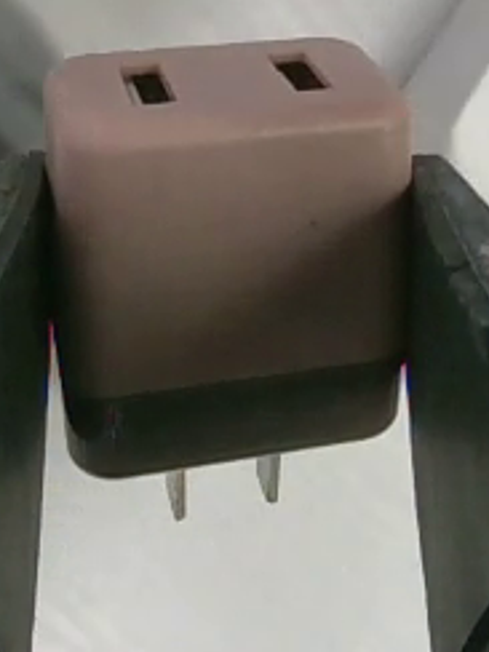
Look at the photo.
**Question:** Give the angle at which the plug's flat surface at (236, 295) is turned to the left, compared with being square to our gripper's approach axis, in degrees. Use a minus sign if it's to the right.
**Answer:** -15

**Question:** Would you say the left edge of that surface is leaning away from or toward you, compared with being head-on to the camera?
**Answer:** Toward.

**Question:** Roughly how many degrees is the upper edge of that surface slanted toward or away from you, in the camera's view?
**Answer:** Toward by 33°.

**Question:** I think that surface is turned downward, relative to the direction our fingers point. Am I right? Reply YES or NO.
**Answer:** NO

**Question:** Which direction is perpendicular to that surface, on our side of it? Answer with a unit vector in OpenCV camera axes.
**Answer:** [0.22, 0.55, -0.81]

